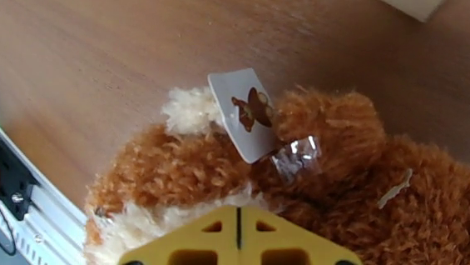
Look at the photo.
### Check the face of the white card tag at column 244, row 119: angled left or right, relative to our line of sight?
Right

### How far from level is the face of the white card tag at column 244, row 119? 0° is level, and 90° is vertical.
67 degrees

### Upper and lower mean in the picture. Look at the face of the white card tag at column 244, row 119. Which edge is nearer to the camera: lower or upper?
Lower

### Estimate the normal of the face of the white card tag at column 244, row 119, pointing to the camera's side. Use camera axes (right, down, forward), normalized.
(0.60, -0.45, -0.66)

